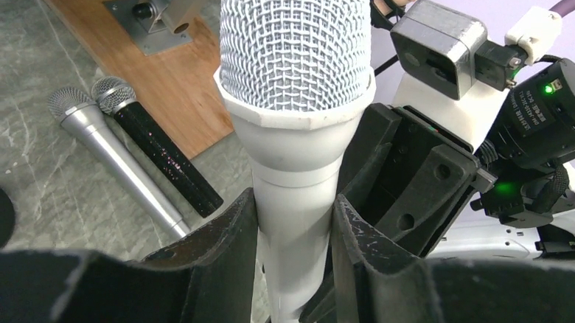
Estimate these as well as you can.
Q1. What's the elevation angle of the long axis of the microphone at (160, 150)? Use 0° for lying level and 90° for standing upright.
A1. 4°

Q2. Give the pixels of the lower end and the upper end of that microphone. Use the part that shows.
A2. (214, 211) and (99, 80)

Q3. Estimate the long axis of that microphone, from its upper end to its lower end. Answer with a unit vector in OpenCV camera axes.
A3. (0.61, 0.77, 0.18)

